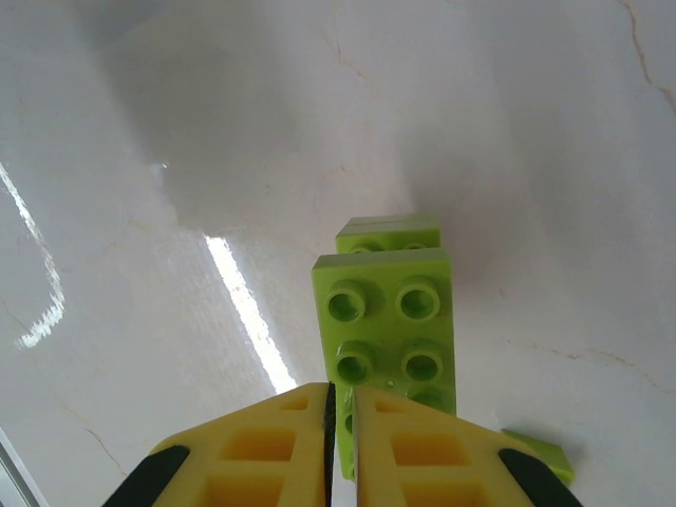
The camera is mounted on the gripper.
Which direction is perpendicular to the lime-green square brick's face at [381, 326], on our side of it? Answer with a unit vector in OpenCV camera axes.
[-0.11, 0.27, -0.96]

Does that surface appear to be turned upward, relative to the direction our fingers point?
yes

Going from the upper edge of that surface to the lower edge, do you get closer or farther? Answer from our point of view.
farther

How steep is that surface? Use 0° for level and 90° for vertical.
4°

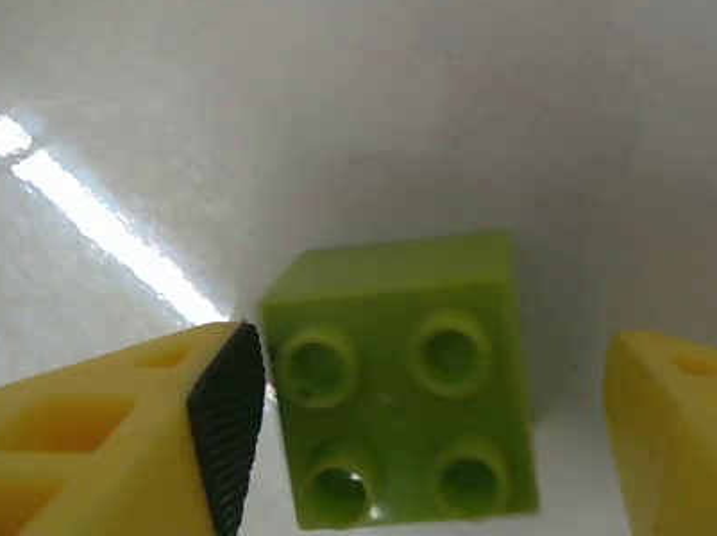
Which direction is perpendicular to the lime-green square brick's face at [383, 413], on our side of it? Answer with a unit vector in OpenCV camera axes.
[-0.19, 0.29, -0.94]

